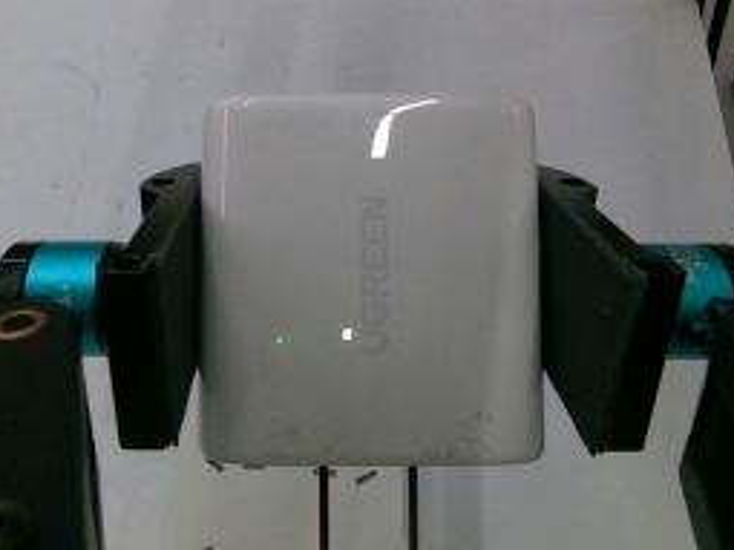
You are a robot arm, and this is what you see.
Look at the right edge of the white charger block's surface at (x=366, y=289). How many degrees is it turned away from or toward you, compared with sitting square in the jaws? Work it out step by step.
Normal (right, down, forward): x=0.07, y=0.02, z=-1.00
Line between the fingertips: x=1.00, y=-0.01, z=0.10
Result: Toward by 2°
